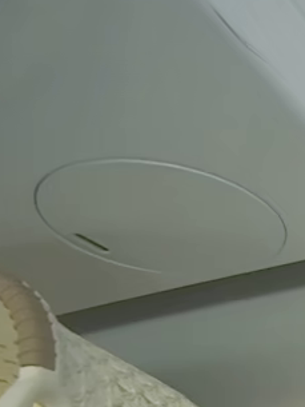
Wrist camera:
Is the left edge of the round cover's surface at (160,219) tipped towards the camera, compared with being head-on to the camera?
No.
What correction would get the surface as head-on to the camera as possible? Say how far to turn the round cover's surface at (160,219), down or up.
Turn it 58° up.
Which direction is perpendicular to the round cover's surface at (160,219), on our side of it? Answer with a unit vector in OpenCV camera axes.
x=-0.13, y=0.83, z=-0.54
